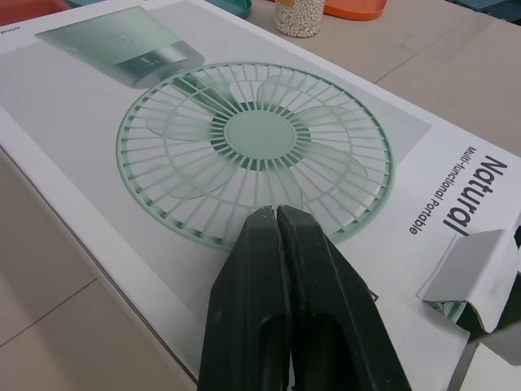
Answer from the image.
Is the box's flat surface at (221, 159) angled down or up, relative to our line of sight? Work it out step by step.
Normal (right, down, forward): [0.10, -0.62, -0.78]
Result: up
